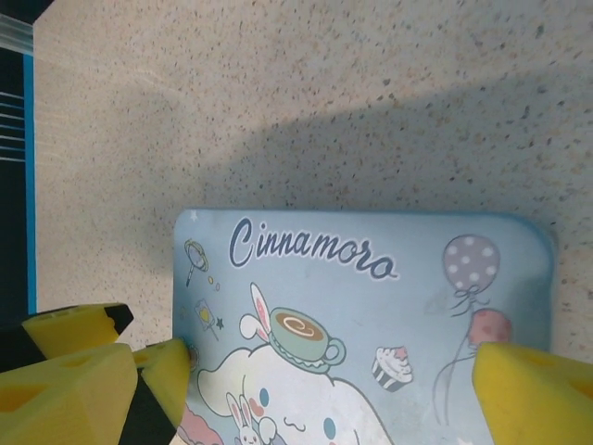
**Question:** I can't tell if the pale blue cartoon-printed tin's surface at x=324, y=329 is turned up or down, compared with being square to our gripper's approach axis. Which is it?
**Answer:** up

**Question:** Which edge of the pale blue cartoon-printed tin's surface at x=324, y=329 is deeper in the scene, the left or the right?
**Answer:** the left edge

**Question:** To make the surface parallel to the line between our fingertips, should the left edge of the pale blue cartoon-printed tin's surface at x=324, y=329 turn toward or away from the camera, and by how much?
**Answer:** turn it 37° toward the camera

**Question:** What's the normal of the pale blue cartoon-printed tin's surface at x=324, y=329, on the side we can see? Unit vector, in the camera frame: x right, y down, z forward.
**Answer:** [-0.62, 0.00, -0.79]

